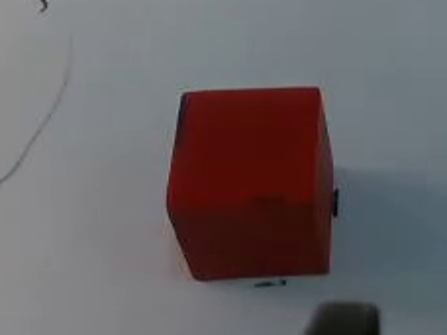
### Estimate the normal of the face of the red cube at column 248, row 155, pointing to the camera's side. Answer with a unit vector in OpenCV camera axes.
(-0.18, -0.57, -0.80)

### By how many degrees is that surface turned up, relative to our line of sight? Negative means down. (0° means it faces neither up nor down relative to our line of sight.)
36

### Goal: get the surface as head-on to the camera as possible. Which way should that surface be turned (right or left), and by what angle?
Turn it 12 degrees right.

